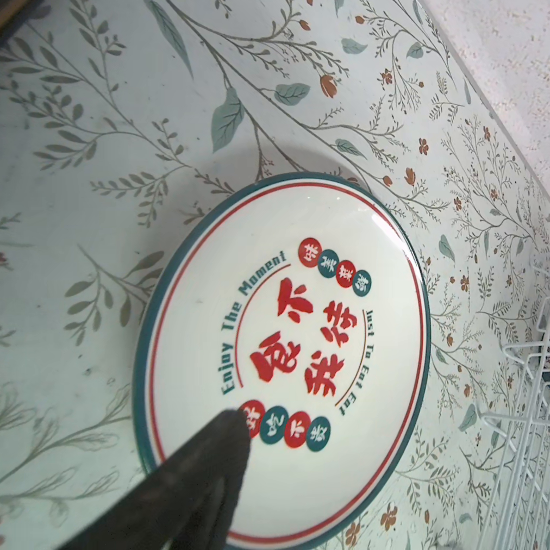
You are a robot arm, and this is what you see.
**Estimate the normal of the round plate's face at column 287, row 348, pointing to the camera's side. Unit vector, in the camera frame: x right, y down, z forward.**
(0.48, -0.05, -0.88)

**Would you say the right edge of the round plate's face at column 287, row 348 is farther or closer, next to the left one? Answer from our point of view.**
Farther.

